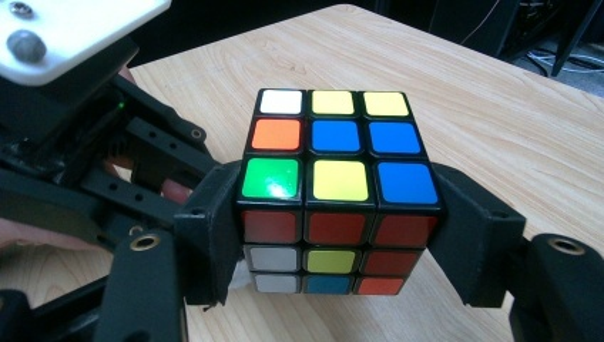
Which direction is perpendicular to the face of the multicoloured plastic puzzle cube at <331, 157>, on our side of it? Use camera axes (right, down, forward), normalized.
(0.04, -0.62, -0.79)
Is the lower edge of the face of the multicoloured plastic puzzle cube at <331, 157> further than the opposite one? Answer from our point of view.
No.
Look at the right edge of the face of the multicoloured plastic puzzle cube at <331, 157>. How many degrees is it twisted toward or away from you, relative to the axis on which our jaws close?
1° away from me.
